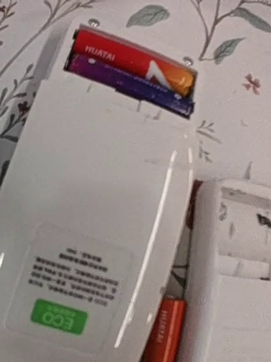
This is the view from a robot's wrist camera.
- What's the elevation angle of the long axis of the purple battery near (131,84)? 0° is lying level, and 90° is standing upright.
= 1°
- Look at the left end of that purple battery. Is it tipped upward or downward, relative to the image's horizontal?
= Up
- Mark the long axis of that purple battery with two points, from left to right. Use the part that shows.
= (69,61) and (192,111)
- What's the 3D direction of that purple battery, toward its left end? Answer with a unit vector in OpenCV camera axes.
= x=-0.91, y=-0.36, z=-0.22
